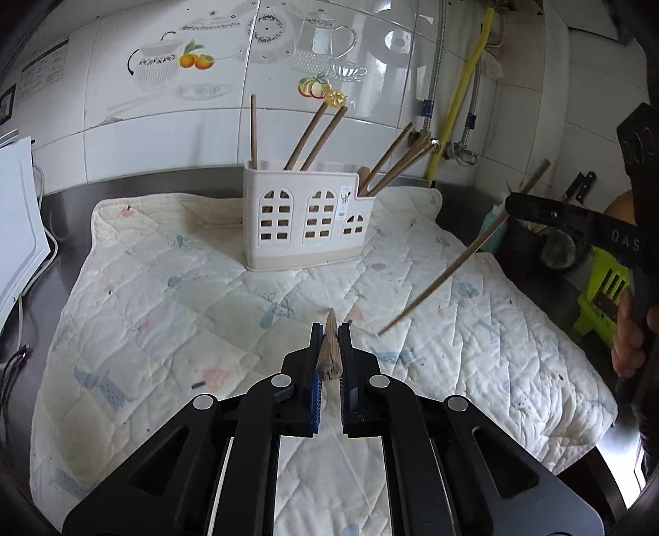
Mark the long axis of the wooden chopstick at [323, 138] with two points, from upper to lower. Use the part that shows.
[345, 106] and [302, 171]
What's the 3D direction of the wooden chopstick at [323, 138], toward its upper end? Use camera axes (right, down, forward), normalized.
x=0.52, y=-0.57, z=-0.64
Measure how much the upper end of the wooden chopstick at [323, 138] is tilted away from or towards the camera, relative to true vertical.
14 degrees towards
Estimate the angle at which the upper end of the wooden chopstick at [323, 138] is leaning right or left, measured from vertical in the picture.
34 degrees right
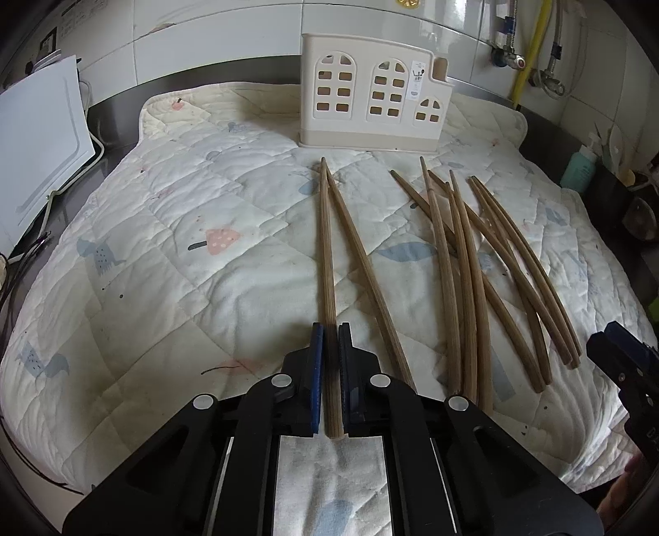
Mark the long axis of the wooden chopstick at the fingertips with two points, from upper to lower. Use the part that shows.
[323, 157] and [335, 438]
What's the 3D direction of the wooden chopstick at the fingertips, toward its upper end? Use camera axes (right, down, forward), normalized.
x=-0.04, y=-0.75, z=0.65
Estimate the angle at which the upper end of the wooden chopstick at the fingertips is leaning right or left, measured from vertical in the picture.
3 degrees left
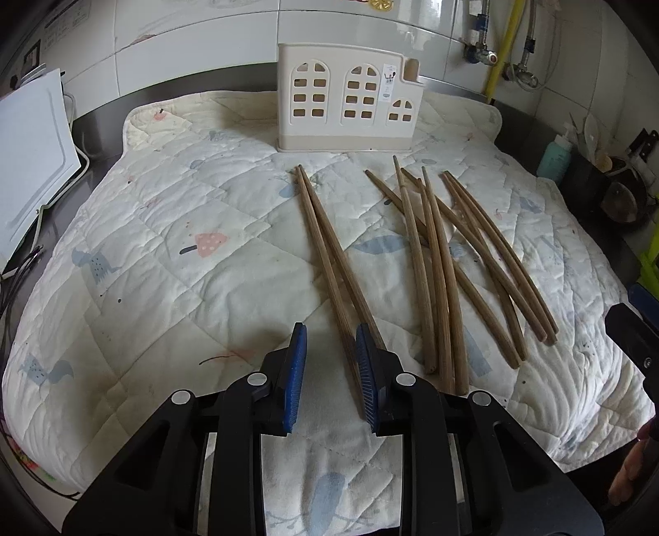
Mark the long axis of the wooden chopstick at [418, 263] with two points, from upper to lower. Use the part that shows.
[394, 155] and [431, 373]
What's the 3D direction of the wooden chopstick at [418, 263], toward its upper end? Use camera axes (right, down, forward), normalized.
x=0.10, y=-0.76, z=0.64
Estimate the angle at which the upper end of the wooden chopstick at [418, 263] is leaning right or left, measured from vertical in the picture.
10 degrees left
